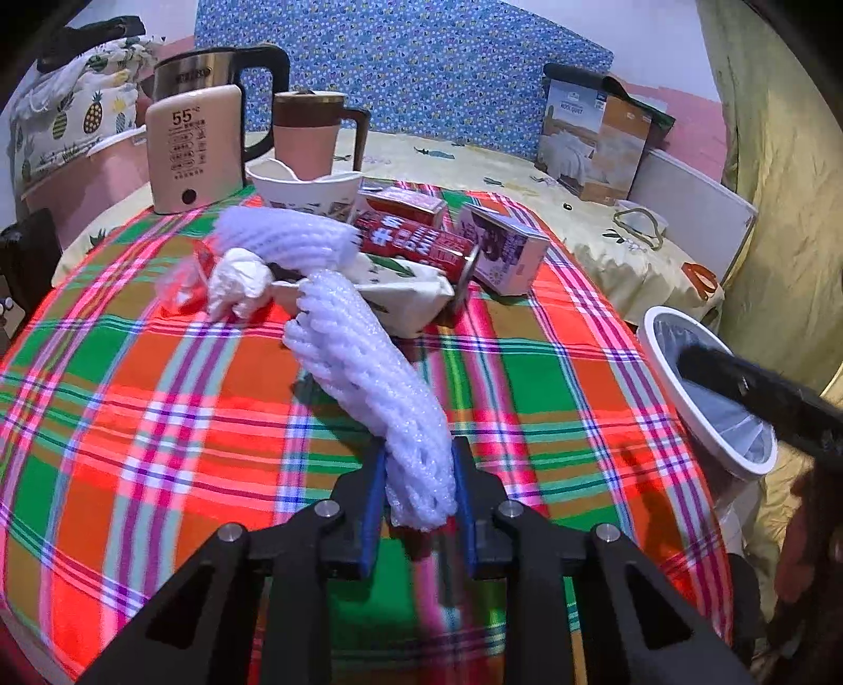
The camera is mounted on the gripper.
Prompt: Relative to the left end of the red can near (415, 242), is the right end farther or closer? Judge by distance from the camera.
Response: closer

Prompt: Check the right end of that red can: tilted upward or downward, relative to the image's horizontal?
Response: downward

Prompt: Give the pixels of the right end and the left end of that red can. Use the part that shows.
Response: (477, 264) and (352, 224)

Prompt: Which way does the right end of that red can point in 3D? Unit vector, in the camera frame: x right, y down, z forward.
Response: x=0.92, y=0.36, z=-0.13

